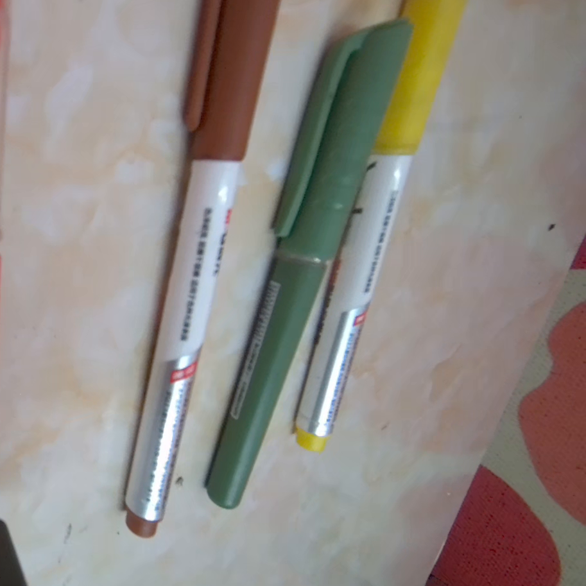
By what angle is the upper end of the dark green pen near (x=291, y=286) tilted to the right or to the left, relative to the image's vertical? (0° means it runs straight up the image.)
Right by 17 degrees.
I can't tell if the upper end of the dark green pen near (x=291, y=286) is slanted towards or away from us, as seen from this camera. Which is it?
Towards.
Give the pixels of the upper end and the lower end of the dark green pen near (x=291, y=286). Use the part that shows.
(x=374, y=21) and (x=221, y=506)
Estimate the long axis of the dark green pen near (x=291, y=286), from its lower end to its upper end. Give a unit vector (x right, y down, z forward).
(0.26, -0.95, -0.16)
